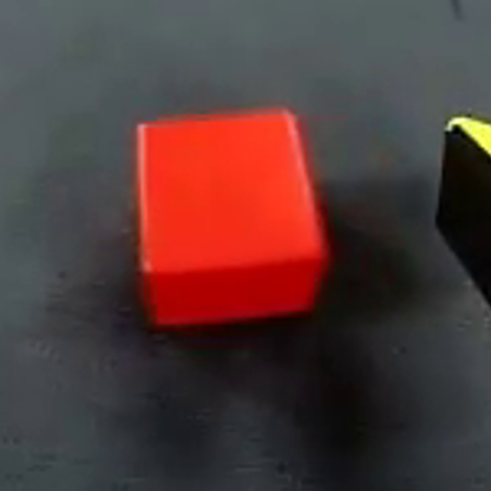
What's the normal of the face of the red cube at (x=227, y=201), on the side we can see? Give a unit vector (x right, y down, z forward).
(0.02, -0.39, -0.92)
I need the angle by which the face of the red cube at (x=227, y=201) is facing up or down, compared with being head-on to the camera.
27 degrees up.
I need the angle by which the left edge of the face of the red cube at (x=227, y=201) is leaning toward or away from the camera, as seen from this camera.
0 degrees.
